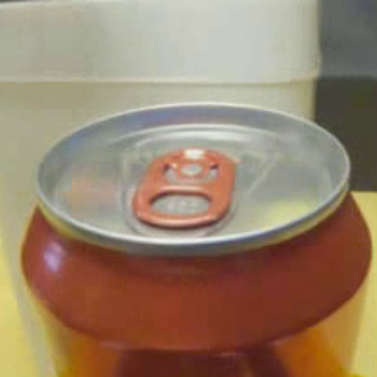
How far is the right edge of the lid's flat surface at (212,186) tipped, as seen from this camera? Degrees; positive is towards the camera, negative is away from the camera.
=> 4
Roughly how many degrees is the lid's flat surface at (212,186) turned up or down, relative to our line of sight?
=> up by 54 degrees
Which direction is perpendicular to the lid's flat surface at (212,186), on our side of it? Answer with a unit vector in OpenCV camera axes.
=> [-0.06, -0.81, -0.59]
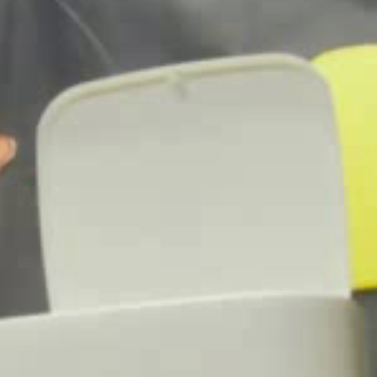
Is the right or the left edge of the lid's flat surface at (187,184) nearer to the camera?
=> the right edge
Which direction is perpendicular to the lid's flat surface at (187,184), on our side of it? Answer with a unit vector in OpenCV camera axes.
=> [-0.27, -0.24, -0.93]
